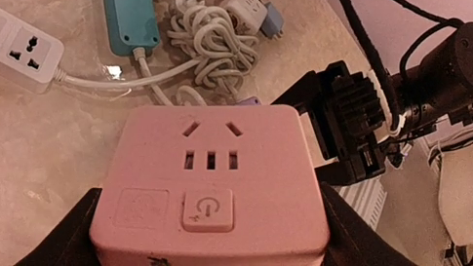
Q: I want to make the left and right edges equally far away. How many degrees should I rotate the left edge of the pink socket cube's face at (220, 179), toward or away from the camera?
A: Turn it 1 deg away from the camera.
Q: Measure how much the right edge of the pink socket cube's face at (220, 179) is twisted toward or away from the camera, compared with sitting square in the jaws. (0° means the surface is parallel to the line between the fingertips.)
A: 0 deg.
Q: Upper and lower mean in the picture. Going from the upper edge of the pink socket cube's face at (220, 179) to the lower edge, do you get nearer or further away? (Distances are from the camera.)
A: Nearer.
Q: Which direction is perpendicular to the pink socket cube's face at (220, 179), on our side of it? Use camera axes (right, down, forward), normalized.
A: x=0.04, y=-0.70, z=-0.71
